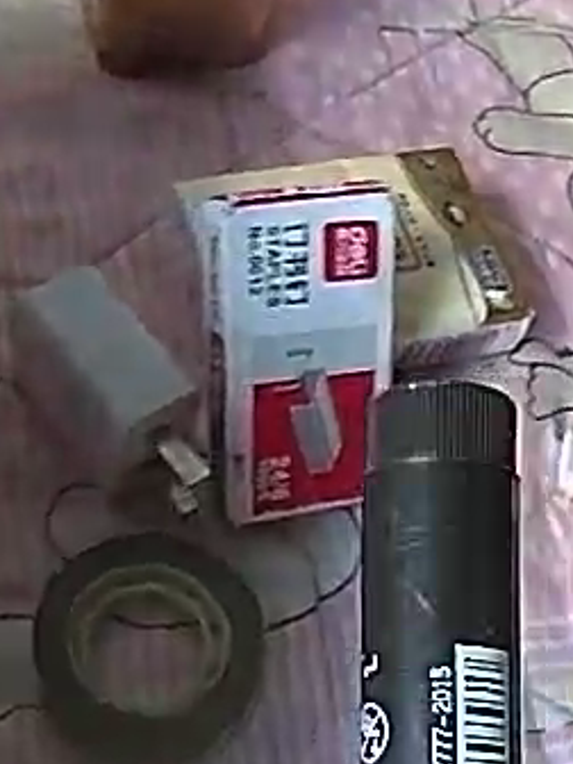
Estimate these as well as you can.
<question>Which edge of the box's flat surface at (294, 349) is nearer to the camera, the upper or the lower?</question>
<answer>upper</answer>
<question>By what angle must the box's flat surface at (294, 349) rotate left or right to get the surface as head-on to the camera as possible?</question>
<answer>turn it 22 deg left</answer>
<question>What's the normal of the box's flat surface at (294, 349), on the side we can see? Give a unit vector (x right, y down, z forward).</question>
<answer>x=0.36, y=0.25, z=-0.90</answer>
